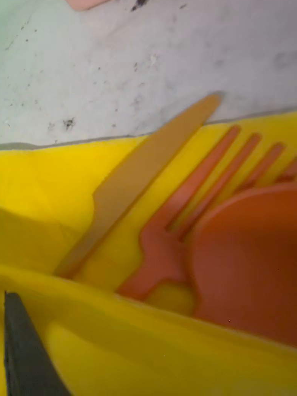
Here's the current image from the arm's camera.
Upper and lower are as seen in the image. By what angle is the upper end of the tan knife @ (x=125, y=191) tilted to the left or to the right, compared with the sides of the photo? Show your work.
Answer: Ends: upper (x=207, y=88); lower (x=57, y=276)
Result: 39 degrees right
